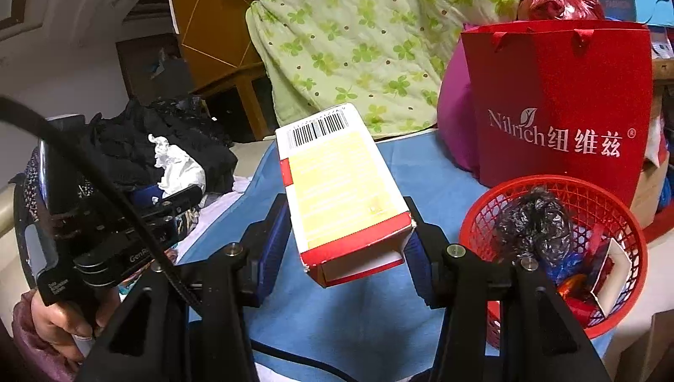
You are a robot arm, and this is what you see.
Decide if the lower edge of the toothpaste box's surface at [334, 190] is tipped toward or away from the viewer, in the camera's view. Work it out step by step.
Normal (right, down, forward): (-0.22, -0.49, -0.84)
Result: Toward.
